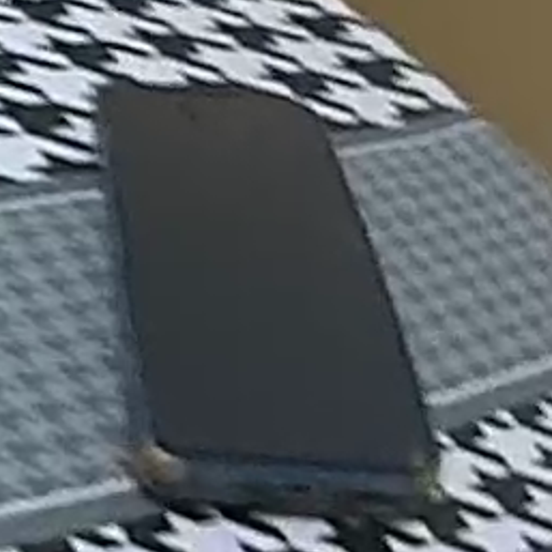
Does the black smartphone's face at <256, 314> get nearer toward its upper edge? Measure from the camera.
No
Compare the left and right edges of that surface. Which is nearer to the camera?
Left
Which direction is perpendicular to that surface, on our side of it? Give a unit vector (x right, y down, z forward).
[0.25, -0.79, -0.56]
